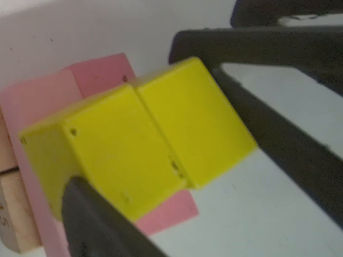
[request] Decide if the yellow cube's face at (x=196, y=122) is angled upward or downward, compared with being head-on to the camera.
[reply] Up
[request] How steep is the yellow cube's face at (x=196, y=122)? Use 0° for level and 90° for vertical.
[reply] 1°
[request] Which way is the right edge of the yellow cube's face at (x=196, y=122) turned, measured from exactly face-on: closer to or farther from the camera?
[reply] Farther
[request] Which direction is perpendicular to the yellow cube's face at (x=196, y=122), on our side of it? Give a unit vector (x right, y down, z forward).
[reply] (0.70, -0.20, -0.68)
